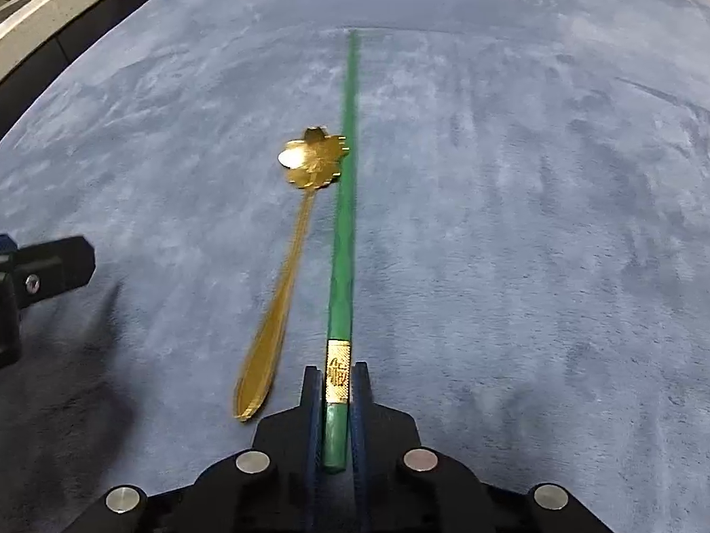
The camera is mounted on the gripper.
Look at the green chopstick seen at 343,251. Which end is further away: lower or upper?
upper
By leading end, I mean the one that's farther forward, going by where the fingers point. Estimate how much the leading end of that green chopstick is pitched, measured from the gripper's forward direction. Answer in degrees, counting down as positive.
-44
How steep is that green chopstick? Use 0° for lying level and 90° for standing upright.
1 degree
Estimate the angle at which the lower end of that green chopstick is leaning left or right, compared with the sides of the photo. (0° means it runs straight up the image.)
left by 3 degrees
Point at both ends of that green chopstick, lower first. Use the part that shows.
333,472 and 353,30
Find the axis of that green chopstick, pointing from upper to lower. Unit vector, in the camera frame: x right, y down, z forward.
(-0.02, 0.84, -0.54)
